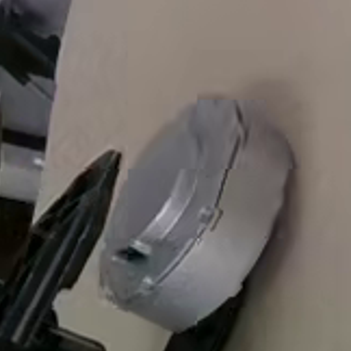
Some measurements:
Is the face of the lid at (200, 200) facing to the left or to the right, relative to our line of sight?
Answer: left
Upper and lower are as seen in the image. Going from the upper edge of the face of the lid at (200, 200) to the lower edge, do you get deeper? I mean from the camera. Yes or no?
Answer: no
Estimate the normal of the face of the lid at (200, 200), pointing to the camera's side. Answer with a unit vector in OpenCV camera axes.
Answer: (-0.77, -0.41, -0.49)
